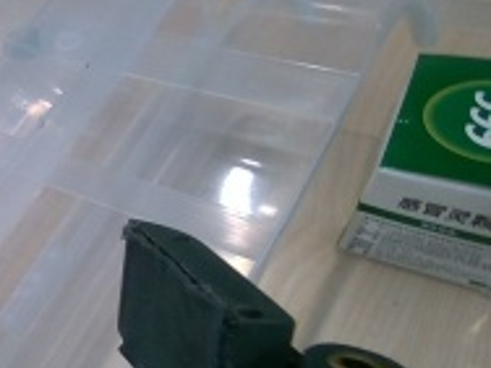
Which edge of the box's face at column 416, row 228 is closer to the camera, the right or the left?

right

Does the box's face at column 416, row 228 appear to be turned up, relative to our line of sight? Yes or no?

no

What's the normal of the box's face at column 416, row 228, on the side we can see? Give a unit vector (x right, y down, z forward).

[-0.33, 0.72, -0.61]

